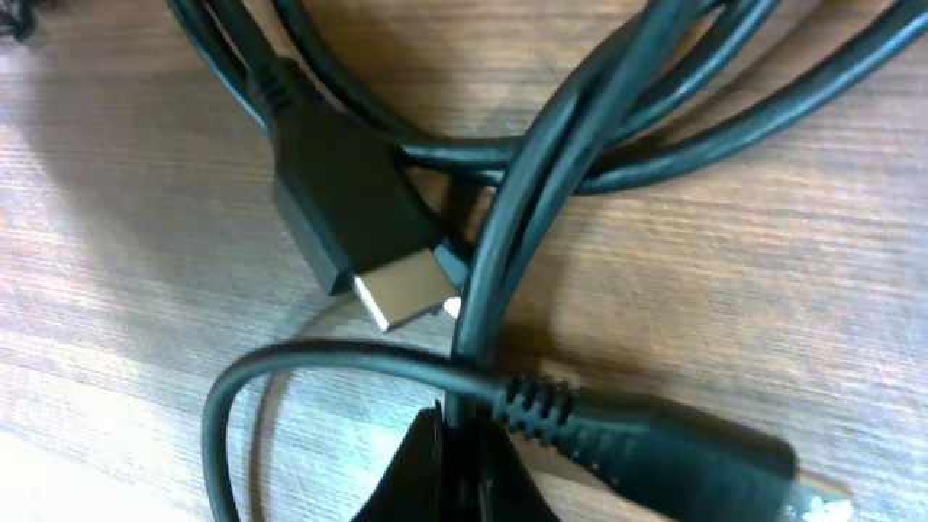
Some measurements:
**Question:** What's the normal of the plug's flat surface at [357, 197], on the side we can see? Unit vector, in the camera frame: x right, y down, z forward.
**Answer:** (0.30, -0.30, -0.90)

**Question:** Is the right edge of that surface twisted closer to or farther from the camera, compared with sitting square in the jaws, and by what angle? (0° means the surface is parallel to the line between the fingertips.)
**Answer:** 17° farther

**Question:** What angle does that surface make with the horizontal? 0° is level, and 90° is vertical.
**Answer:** 46°

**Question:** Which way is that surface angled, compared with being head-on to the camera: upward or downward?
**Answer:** Up

